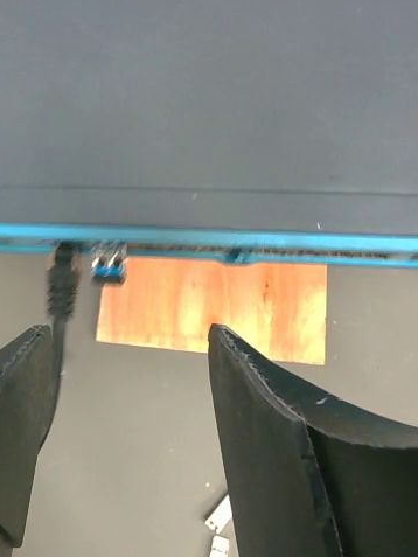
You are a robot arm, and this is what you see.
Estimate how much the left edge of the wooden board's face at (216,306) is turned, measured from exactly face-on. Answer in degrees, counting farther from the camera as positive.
-6
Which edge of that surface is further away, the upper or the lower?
The upper edge
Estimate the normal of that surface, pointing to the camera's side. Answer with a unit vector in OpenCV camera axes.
(0.09, -0.21, -0.97)
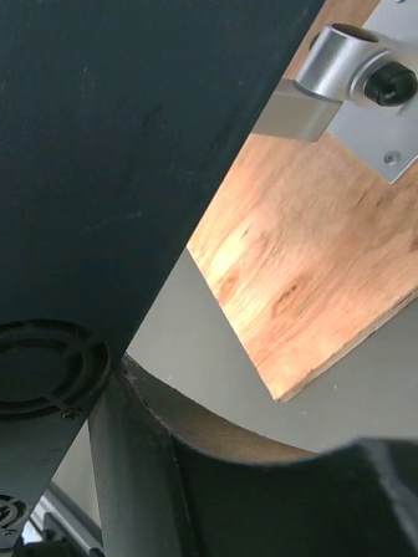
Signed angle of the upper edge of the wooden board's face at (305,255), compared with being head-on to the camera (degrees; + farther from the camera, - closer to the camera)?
7
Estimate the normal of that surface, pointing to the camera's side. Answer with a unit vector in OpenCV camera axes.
(-0.77, -0.07, -0.63)
